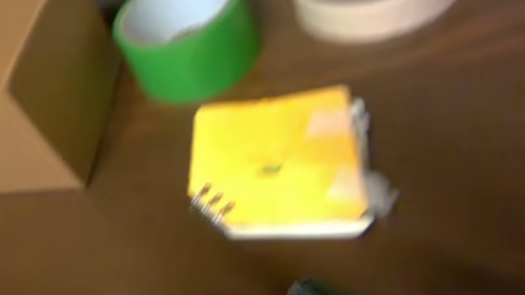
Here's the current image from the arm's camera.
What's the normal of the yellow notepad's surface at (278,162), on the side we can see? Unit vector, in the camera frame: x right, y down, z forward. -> x=-0.20, y=-0.58, z=-0.79
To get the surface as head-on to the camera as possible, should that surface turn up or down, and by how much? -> Turn it 35 degrees down.
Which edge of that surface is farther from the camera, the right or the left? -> The left edge.
